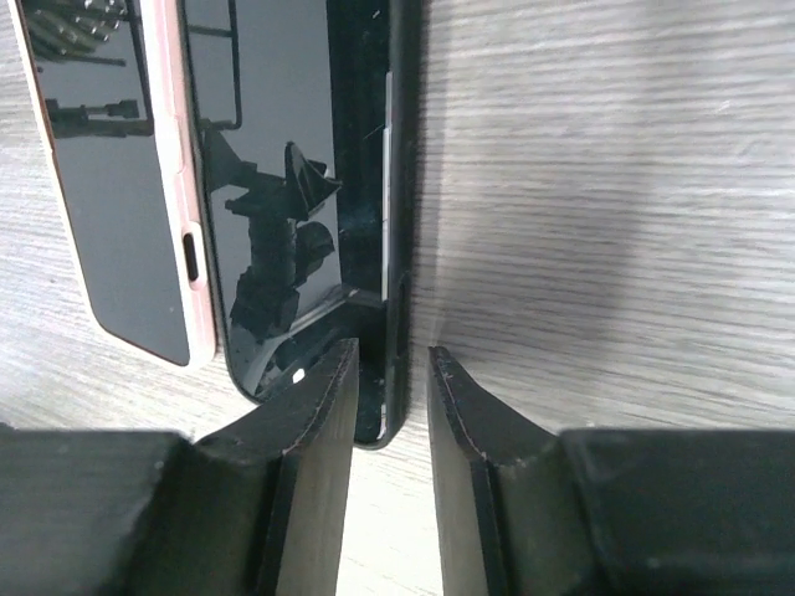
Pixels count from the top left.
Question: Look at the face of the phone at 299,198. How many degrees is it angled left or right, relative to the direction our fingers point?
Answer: Left by 32°.

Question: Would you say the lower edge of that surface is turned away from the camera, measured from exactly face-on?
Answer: Yes.

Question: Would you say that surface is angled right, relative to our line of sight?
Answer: No.

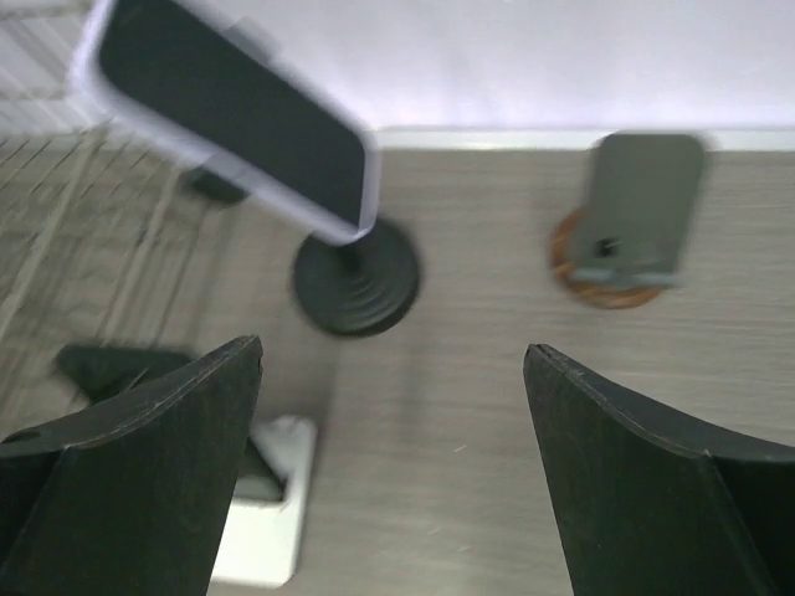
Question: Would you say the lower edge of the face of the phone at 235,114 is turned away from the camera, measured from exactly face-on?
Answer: No.

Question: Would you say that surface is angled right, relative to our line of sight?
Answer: Yes.

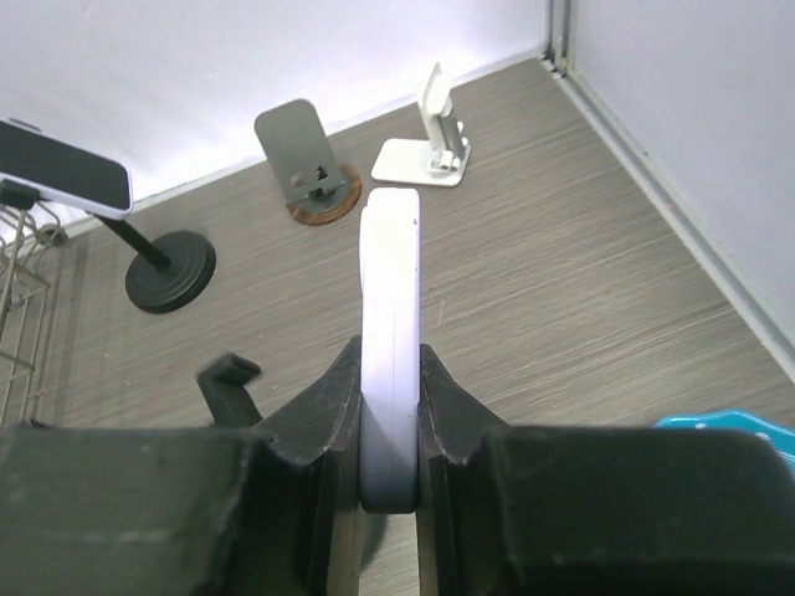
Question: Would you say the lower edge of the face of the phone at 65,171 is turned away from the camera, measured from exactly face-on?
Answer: No.

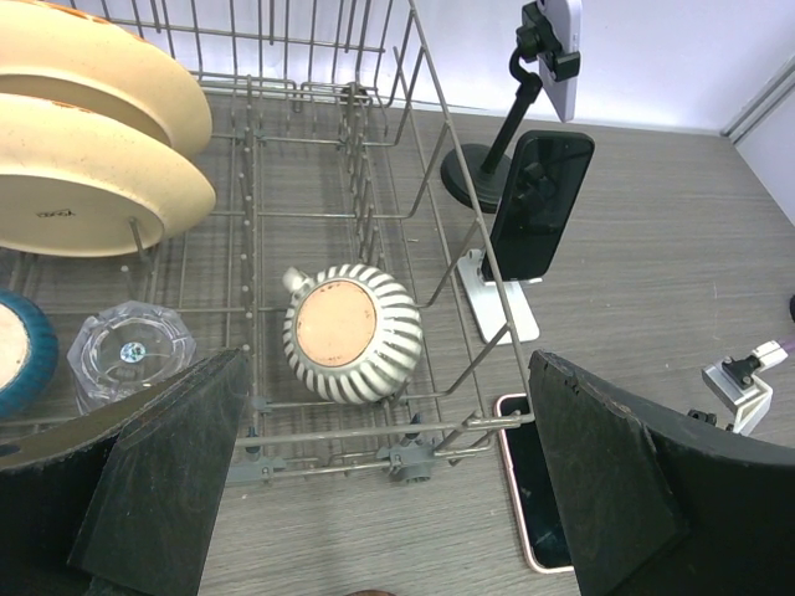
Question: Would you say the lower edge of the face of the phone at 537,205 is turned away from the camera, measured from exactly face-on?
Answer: Yes.

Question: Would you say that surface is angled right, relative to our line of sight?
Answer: Yes.

